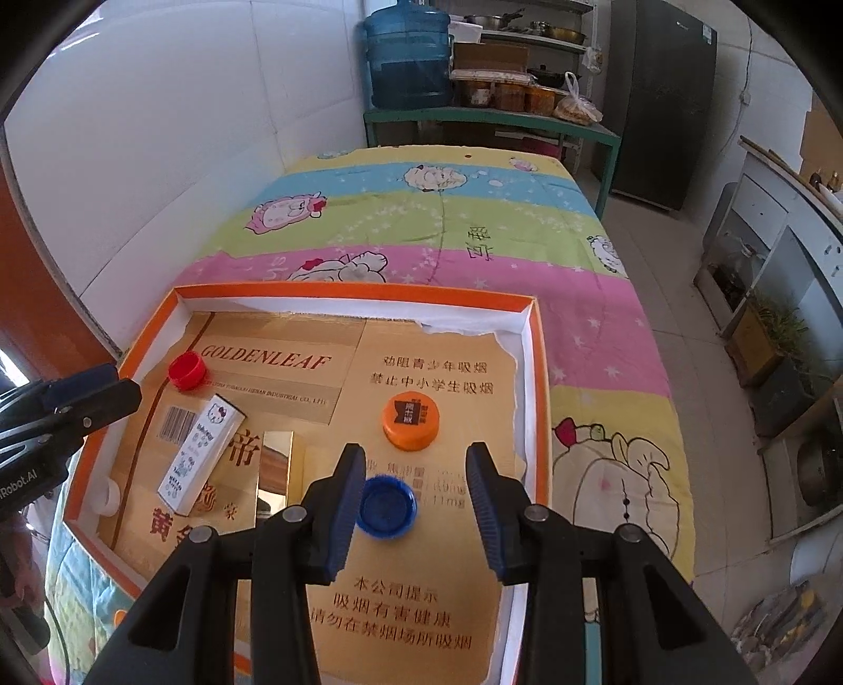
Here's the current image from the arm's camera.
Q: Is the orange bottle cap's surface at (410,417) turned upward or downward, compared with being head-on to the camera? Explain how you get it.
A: Normal (right, down, forward): [-0.03, -0.65, -0.76]
Result: up
